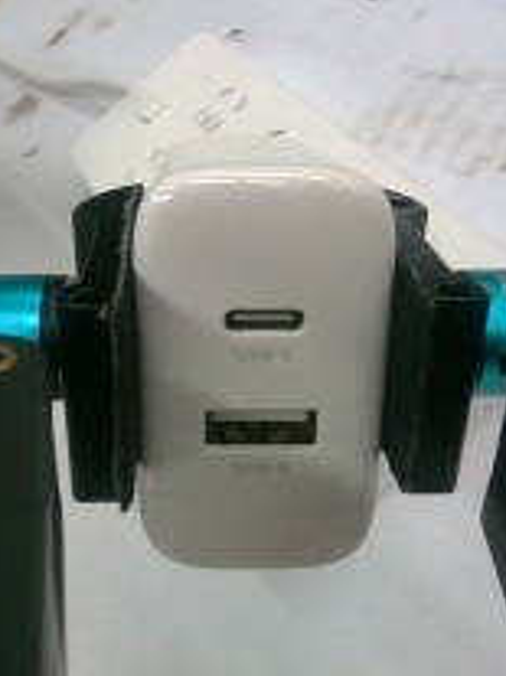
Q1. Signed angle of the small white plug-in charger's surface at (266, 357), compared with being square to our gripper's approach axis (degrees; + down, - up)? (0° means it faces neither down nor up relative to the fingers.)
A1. -5

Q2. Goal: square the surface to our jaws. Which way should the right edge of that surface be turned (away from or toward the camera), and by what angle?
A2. Turn it 2 degrees away from the camera

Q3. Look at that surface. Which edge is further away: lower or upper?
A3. Lower

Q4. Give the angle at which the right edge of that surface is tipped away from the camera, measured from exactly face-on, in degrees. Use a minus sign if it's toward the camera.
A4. 5

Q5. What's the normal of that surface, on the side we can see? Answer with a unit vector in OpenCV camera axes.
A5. (0.07, 0.30, -0.95)

